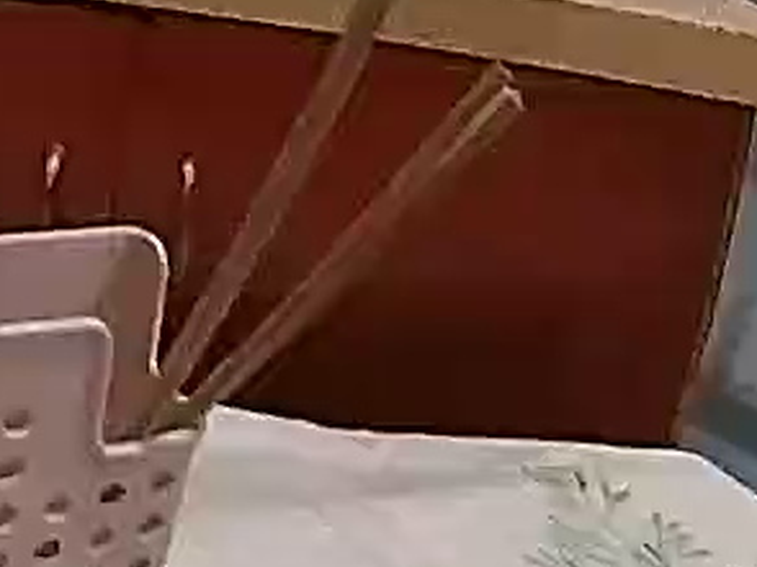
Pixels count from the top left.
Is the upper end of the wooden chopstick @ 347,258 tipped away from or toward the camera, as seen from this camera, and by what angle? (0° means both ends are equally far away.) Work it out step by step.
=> Ends: upper 512,75; lower 172,435
Axis, lower to upper (right, down, forward): (0.71, -0.68, -0.19)
Result: 11 deg toward the camera.
